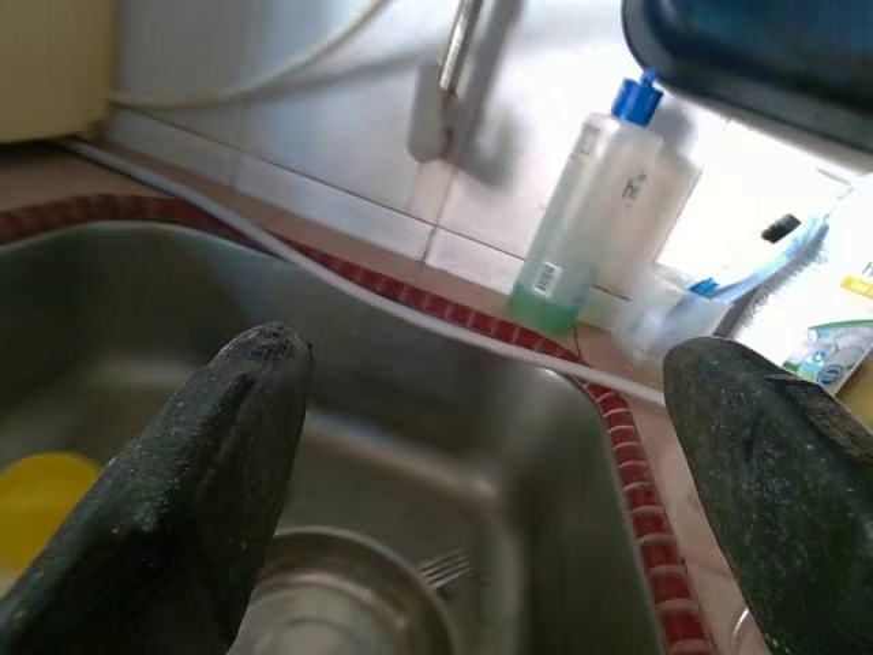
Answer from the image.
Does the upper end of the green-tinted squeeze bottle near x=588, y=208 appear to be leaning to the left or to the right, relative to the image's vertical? Right
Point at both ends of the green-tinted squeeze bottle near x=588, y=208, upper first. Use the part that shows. x=651, y=71 and x=534, y=328
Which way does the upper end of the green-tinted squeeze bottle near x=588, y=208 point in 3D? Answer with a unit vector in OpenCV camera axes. (0.35, -0.88, -0.33)
